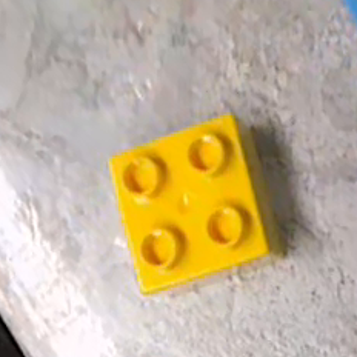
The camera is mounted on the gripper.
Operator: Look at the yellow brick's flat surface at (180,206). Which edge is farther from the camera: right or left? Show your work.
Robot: Normal (right, down, forward): (-0.24, -0.07, -0.97)
Result: Left
